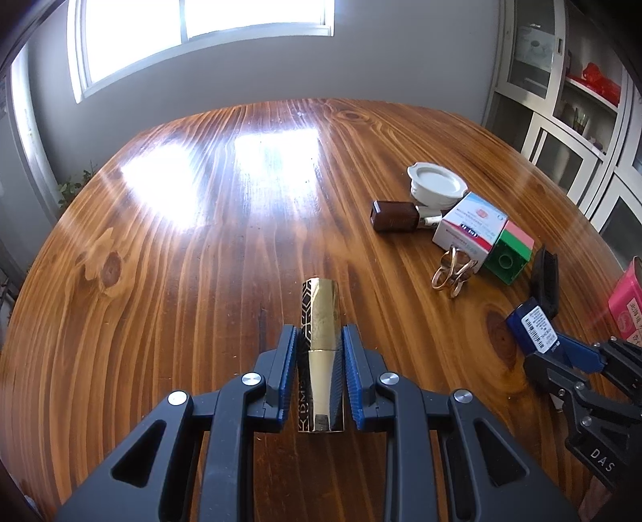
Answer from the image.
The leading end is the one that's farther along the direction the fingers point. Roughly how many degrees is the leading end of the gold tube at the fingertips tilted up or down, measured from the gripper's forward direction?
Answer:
up by 38°
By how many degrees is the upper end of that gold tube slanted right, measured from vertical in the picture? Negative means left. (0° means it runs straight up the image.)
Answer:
1
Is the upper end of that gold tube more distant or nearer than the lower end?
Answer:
more distant
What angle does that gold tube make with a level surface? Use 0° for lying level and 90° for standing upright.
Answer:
3°
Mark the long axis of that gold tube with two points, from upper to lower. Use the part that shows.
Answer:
<321, 277> and <318, 432>
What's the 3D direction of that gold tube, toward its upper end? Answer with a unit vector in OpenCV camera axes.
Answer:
x=0.01, y=-0.79, z=0.62
